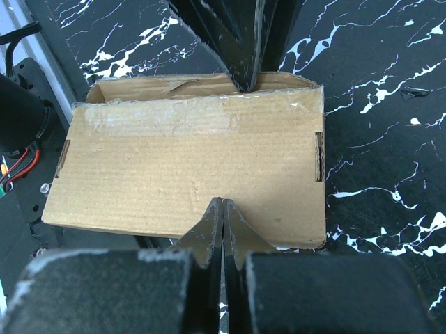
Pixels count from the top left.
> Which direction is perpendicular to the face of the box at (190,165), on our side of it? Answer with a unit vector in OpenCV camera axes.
x=-0.24, y=-0.33, z=-0.91
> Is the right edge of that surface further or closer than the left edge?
Closer
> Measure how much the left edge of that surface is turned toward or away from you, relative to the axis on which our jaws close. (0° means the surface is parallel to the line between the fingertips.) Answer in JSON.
{"direction": "away", "degrees": 13}
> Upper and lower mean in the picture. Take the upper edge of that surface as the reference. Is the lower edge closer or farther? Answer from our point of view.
Closer
